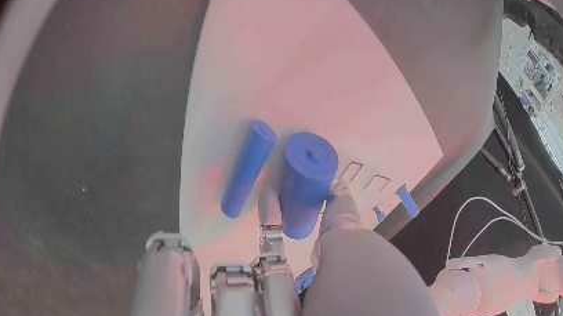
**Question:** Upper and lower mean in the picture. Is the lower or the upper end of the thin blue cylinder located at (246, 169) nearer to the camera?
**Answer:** Upper

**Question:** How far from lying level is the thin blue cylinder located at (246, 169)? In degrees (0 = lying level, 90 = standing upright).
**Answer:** 1 degree

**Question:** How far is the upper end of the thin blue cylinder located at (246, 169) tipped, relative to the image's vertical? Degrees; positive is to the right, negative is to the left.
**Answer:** 24

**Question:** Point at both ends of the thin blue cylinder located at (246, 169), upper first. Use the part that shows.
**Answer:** (267, 124) and (227, 216)

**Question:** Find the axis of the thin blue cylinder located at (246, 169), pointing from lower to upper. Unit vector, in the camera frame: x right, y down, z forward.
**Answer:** x=0.51, y=-0.74, z=-0.43

